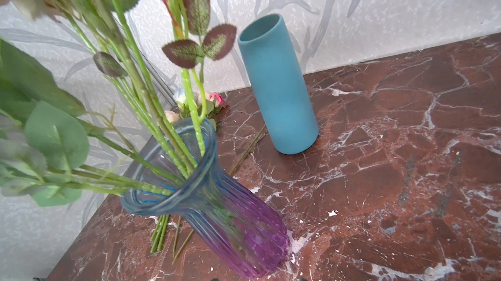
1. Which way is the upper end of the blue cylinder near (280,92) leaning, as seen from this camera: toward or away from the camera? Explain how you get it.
Ends: upper (254,21); lower (301,151)
Axis, lower to upper (right, down, forward): (-0.44, -0.70, -0.57)
Result: toward
